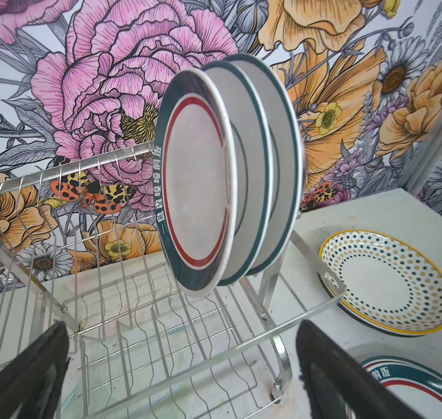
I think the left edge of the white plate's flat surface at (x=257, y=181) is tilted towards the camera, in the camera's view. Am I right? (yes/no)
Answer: no
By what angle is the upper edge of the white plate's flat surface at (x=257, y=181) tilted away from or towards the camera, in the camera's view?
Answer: towards the camera by 1°
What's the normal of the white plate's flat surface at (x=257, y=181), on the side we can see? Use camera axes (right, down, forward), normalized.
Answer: x=-0.78, y=0.07, z=-0.63
